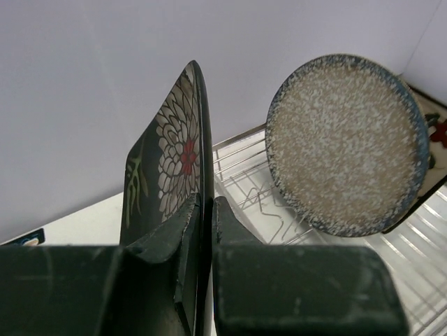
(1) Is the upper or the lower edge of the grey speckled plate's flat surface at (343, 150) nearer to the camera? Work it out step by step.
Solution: Normal (right, down, forward): [-0.83, 0.17, -0.54]
Result: The upper edge
